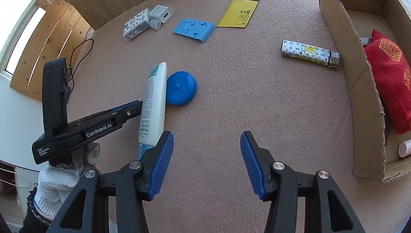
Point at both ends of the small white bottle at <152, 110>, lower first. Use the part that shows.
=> <145, 160> and <163, 61>
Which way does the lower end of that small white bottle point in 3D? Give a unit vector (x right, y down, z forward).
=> [-0.10, 0.98, -0.19]
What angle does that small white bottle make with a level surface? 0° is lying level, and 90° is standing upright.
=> 0°.
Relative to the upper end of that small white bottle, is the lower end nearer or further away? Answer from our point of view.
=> Nearer.
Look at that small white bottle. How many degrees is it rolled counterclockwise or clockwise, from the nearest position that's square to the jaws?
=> CW by 7°.
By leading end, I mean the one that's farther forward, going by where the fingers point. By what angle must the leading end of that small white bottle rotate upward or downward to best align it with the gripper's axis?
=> Turn it down by 56°.
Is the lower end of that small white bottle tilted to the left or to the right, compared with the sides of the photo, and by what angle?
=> Left by 10°.
